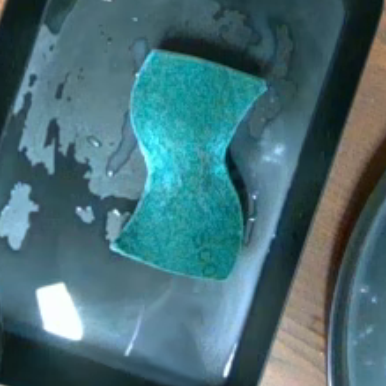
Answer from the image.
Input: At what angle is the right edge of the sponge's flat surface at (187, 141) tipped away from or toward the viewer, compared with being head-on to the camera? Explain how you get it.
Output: Normal (right, down, forward): x=-0.01, y=0.15, z=-0.99
Result: toward the viewer by 1°
